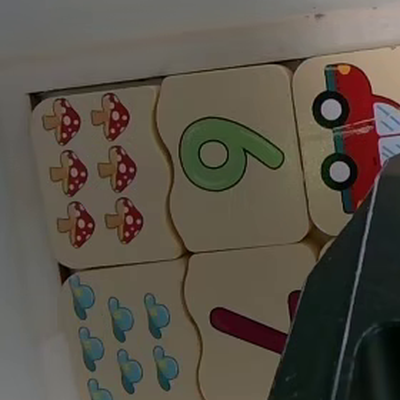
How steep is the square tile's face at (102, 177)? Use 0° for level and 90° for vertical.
3°.

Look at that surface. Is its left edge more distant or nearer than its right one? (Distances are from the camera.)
More distant.

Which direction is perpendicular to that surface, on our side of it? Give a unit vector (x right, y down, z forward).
x=-0.50, y=0.18, z=-0.85

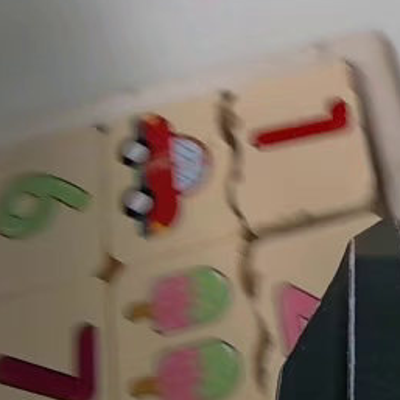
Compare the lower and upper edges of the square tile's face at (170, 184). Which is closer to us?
The lower edge.

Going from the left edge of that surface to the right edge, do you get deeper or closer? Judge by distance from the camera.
Closer.

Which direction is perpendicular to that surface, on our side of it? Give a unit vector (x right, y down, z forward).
x=-0.33, y=-0.44, z=-0.83

